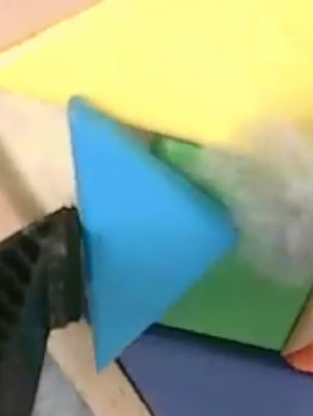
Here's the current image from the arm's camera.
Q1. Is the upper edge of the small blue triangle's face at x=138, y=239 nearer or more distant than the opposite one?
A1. Nearer

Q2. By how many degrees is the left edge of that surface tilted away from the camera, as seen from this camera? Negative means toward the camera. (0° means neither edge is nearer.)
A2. -2

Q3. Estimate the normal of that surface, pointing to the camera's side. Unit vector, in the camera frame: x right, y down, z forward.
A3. (0.05, 0.44, -0.90)

